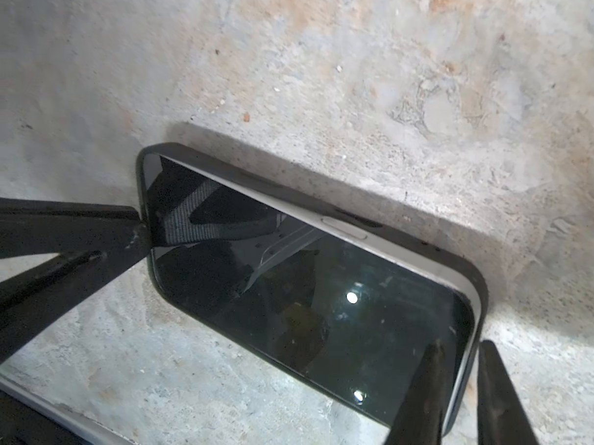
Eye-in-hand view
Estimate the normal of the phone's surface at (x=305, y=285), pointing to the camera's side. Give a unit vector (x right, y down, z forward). [-0.65, 0.36, -0.67]
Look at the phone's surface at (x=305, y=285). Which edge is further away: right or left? the left edge
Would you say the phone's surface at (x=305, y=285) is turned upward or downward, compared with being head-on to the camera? downward
